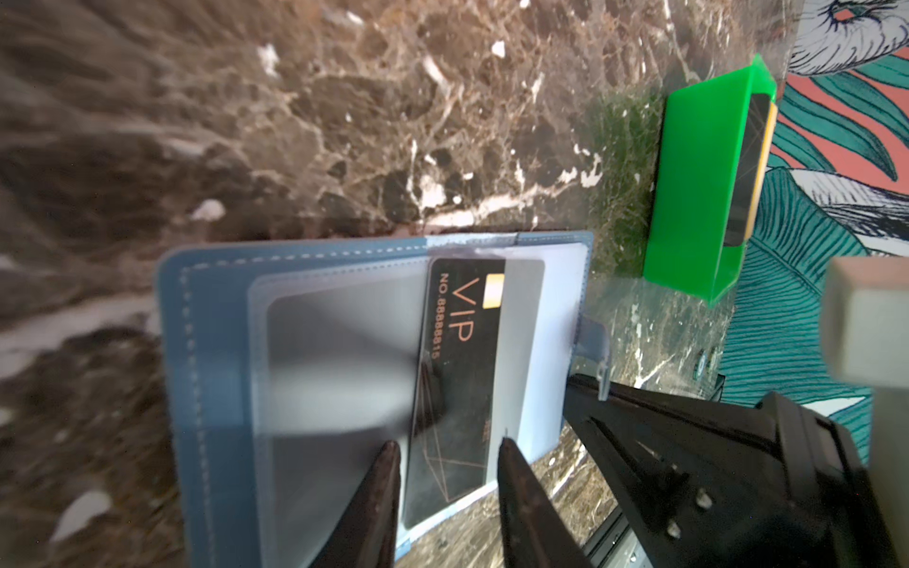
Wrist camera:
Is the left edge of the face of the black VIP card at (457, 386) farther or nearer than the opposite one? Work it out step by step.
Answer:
Normal (right, down, forward): [0.64, 0.20, -0.74]
Result: nearer
